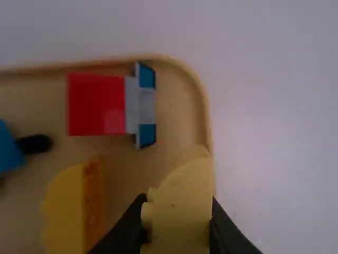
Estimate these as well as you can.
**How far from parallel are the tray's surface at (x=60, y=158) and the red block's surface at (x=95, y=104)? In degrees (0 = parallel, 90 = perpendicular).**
23°

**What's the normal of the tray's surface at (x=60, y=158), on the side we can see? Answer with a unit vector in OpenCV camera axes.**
[-0.02, 0.04, -1.00]

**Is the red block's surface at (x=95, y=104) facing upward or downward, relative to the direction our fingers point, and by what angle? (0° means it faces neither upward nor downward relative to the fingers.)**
23° upward

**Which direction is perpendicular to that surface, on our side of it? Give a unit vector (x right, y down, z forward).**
[0.37, 0.04, -0.93]

